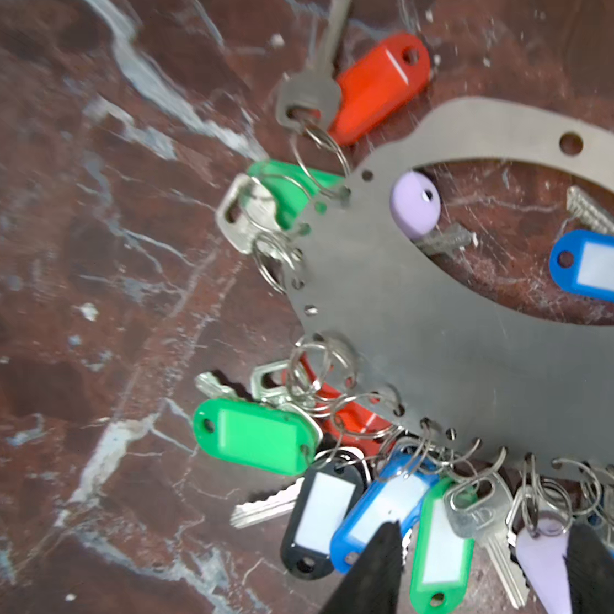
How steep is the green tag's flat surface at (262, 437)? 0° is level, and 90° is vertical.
9 deg.

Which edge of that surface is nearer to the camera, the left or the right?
The right edge.

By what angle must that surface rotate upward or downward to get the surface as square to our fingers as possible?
Turn it downward by 21 deg.

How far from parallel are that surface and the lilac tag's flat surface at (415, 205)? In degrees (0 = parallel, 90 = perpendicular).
20 deg.

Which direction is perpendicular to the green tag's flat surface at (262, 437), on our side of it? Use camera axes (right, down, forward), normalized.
[-0.52, 0.05, -0.85]

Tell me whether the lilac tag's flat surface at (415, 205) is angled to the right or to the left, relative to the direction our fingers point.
To the right.

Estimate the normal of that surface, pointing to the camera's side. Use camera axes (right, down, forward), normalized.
[-0.21, 0.12, -0.97]

